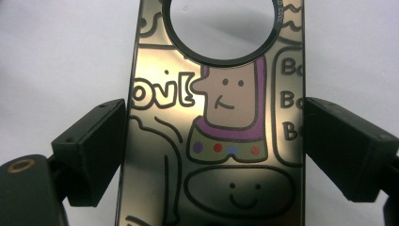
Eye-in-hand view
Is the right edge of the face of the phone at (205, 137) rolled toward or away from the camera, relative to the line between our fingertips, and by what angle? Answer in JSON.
{"direction": "toward", "degrees": 1}
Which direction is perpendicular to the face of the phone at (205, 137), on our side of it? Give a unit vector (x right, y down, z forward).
[-0.01, -0.13, -0.99]
